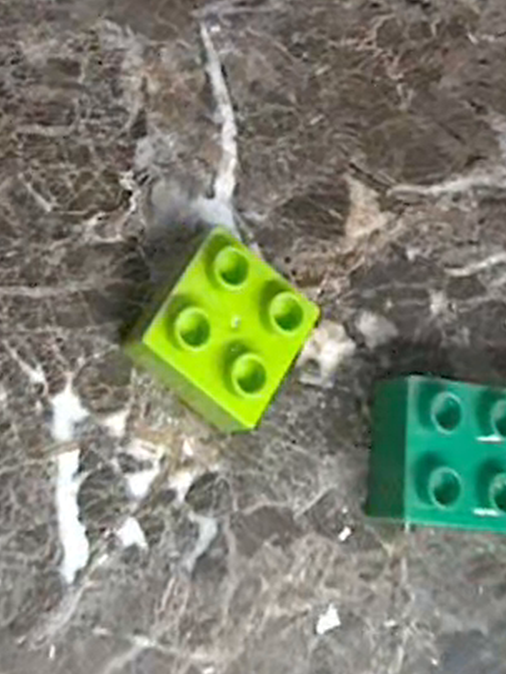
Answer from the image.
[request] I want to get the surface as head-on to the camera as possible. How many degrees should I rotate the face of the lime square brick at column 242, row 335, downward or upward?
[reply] Turn it down by 6 deg.
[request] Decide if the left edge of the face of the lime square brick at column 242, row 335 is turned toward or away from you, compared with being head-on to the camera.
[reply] Toward.
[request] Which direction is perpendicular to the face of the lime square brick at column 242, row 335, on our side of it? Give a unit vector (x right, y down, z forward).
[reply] (0.37, -0.10, -0.93)
